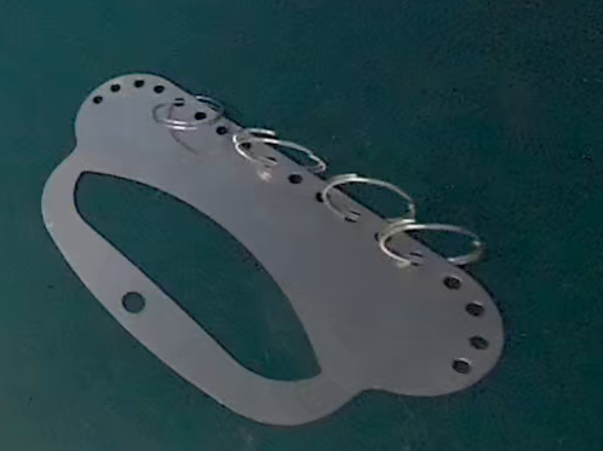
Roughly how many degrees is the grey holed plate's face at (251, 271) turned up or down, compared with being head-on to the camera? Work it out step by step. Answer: Normal (right, down, forward): [-0.25, -0.38, -0.89]
Result: 21° up
